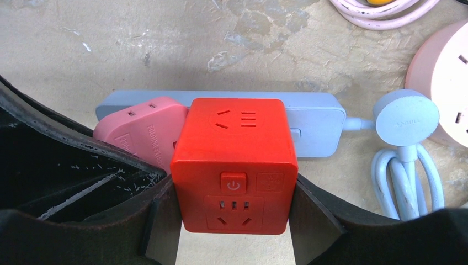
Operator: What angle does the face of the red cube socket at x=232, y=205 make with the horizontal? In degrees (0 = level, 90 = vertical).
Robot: 28 degrees
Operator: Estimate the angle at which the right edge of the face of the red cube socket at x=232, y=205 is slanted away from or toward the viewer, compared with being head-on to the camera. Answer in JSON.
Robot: {"direction": "toward", "degrees": 3}
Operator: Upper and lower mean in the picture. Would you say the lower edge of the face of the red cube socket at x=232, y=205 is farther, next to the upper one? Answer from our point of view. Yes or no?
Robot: Yes
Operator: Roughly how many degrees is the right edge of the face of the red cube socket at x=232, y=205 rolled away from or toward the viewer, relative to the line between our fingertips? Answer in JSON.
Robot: {"direction": "toward", "degrees": 1}
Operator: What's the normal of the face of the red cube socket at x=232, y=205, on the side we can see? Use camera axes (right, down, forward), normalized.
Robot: [-0.04, 0.54, -0.84]
